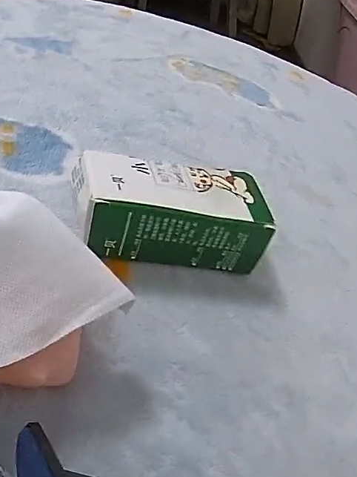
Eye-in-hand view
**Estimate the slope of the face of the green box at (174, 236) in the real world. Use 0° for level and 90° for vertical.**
87 degrees

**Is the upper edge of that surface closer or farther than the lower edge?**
Closer

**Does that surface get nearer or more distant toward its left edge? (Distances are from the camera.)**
Nearer

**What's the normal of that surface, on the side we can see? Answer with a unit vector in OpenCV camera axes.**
x=0.17, y=0.68, z=-0.71

